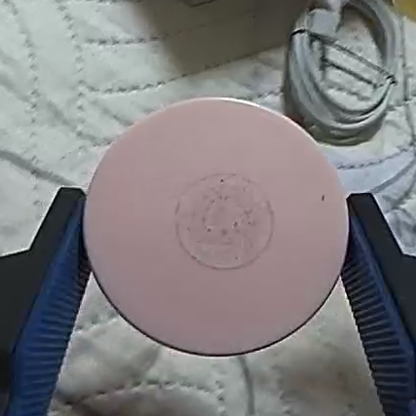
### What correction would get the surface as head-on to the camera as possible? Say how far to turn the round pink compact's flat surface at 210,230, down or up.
Turn it down by 7 degrees

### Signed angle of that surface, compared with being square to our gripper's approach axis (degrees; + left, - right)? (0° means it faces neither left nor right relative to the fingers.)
-5

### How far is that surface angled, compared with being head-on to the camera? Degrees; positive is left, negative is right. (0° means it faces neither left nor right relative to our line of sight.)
-4

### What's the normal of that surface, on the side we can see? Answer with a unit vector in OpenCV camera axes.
x=0.07, y=-0.16, z=-0.98

